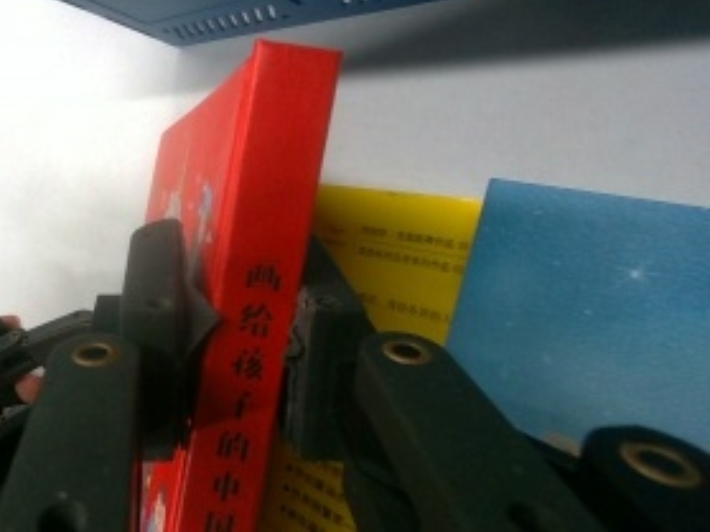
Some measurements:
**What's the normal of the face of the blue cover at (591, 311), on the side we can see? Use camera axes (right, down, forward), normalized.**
x=-0.50, y=-0.05, z=-0.86

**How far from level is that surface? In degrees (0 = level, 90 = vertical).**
2 degrees

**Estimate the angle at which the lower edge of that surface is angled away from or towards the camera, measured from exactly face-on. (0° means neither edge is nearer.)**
0 degrees

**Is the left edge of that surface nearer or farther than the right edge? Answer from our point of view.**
farther

